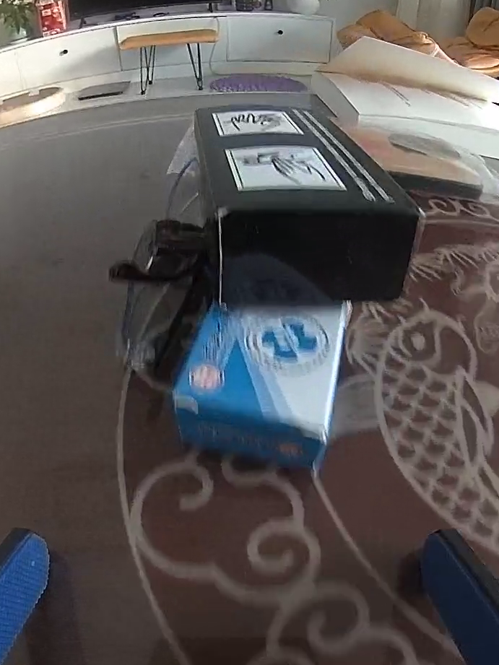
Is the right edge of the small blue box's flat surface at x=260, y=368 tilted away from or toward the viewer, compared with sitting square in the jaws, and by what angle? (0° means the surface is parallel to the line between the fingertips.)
0 deg
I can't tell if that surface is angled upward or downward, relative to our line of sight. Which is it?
Up
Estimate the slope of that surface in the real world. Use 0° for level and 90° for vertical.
1 deg
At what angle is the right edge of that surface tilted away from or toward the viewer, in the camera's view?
Away by 5 deg
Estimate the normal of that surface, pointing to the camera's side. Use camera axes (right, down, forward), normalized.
(0.04, -0.70, -0.71)
